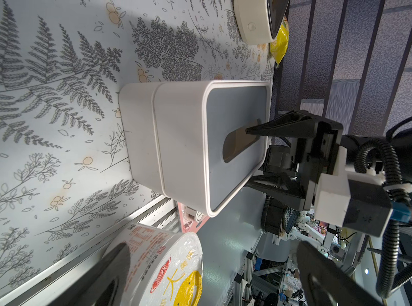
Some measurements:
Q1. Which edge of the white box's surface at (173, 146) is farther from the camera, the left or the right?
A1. Left

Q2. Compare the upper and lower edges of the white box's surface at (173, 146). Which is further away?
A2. Lower

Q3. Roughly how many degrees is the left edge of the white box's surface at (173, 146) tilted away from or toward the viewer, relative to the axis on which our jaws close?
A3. 34° away

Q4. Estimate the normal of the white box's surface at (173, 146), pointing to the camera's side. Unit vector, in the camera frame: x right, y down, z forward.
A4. (-0.58, 0.30, -0.76)

